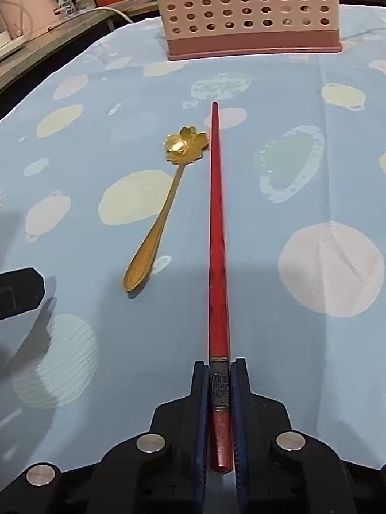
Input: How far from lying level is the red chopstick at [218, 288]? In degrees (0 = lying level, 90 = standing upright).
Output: 3 degrees.
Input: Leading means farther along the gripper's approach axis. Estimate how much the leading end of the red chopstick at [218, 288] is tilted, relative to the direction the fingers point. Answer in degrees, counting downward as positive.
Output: -38
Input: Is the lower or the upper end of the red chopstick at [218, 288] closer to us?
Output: Lower.
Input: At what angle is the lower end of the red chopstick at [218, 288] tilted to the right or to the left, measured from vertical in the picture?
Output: Right by 1 degree.
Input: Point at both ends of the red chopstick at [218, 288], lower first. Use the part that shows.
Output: [222, 473] and [214, 102]
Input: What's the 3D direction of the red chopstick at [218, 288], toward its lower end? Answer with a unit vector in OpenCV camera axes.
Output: x=-0.03, y=0.74, z=-0.67
